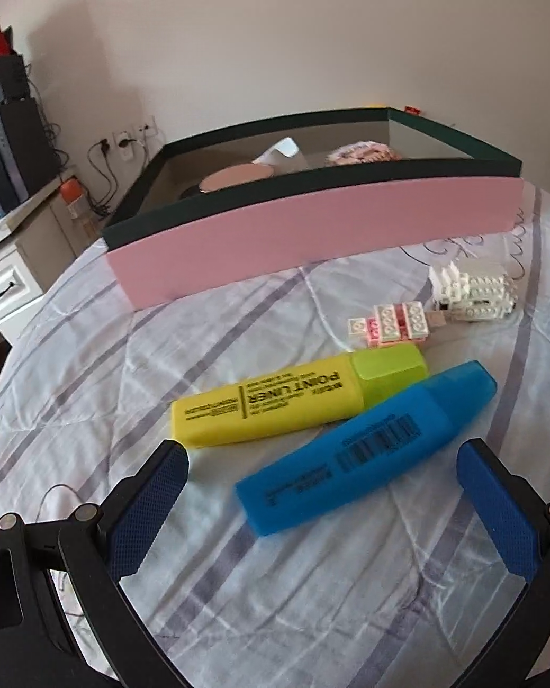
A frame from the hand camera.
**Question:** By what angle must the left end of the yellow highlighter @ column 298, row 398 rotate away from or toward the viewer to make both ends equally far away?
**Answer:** turn it 2 degrees toward the viewer

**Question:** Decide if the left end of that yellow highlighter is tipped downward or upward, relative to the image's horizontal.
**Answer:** downward

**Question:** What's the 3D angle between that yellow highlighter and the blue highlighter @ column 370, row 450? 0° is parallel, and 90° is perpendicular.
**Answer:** 14 degrees

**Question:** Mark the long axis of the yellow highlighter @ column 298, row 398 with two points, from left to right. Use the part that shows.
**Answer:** column 170, row 431 and column 425, row 360

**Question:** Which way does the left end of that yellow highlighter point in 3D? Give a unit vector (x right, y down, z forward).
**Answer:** (-0.96, 0.26, 0.05)

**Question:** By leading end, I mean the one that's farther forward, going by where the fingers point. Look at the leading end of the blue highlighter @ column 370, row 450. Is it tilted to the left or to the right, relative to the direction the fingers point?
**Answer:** to the right

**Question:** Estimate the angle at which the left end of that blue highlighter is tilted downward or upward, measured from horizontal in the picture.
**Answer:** 31 degrees downward

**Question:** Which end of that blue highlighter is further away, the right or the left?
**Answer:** the right end

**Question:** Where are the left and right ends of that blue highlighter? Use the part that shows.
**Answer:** column 245, row 515 and column 488, row 371

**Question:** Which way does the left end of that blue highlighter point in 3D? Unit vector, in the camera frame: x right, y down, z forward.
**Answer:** (-0.90, 0.42, -0.12)

